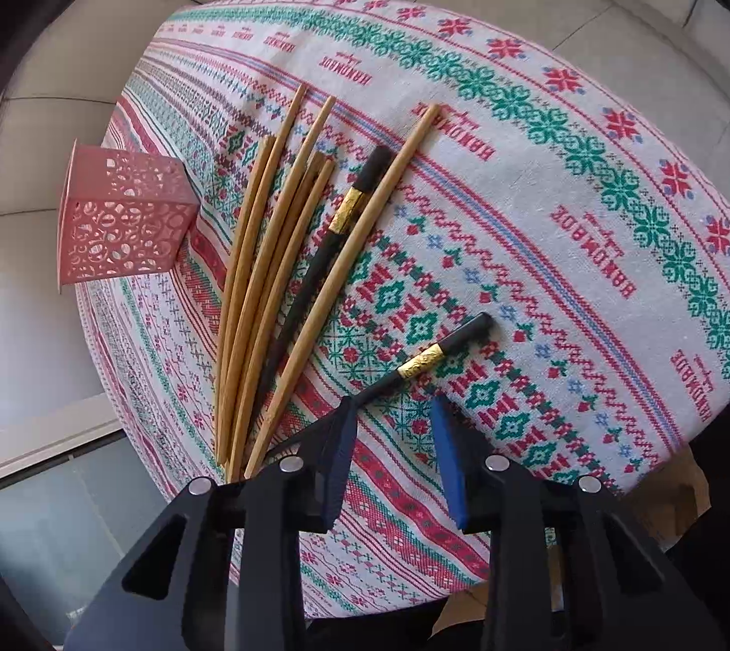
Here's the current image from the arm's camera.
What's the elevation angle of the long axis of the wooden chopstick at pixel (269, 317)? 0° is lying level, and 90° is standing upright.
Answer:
4°.
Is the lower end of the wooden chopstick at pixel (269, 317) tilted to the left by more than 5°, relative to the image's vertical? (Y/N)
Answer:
Y
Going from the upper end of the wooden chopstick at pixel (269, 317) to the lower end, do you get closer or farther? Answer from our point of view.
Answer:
Farther.
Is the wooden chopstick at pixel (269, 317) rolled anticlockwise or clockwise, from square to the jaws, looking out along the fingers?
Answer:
Clockwise.
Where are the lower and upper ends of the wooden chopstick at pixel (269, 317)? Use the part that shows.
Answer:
(230, 481) and (332, 160)
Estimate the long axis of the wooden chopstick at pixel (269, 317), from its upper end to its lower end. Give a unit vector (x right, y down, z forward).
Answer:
(-0.39, 0.87, 0.31)
